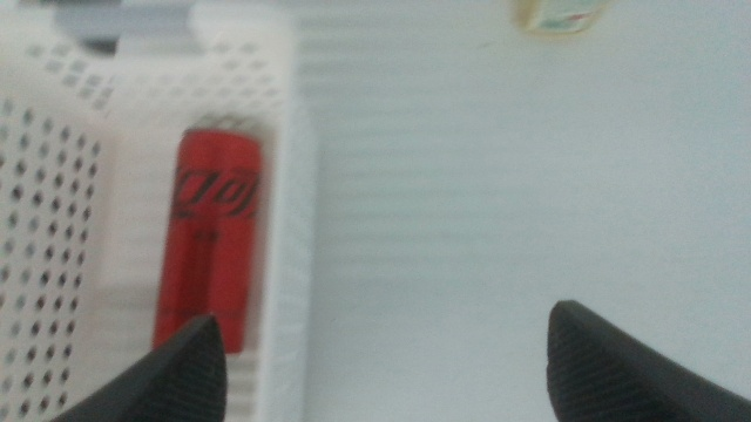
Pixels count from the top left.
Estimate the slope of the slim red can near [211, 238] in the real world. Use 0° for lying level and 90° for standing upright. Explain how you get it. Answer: Ends: lower [197, 352]; upper [225, 129]
Axis, upper to lower (right, down, forward): (-0.07, 0.98, -0.17)
Up: (-0.11, -0.23, -0.97)
Result: 3°
